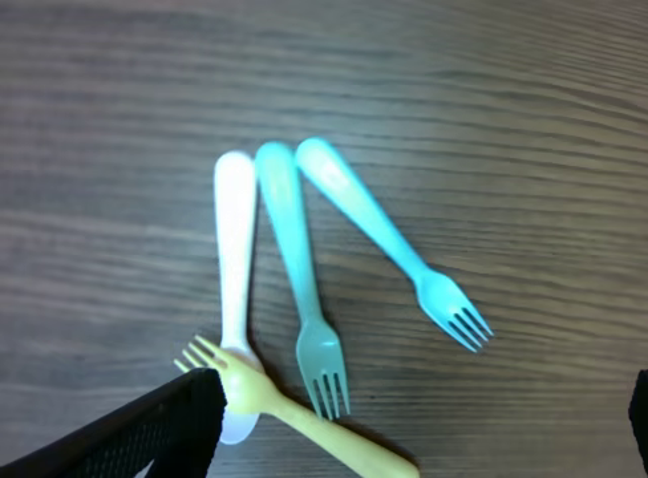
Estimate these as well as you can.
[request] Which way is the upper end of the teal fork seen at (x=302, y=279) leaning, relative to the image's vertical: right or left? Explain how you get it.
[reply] Ends: upper (x=271, y=142); lower (x=334, y=418)
Result: left
